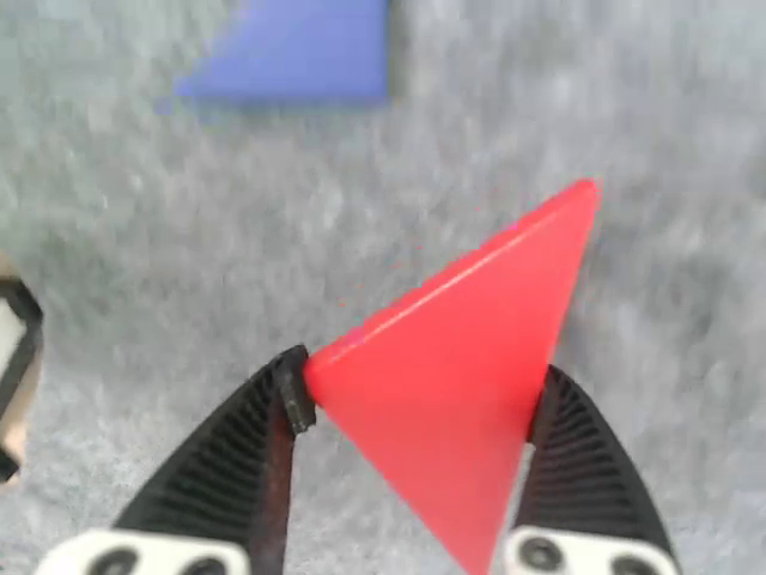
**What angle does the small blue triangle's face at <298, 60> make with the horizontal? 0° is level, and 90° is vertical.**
6°

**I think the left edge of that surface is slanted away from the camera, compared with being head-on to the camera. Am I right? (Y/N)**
Y

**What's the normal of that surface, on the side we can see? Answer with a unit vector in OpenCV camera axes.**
[-0.08, 0.44, -0.90]

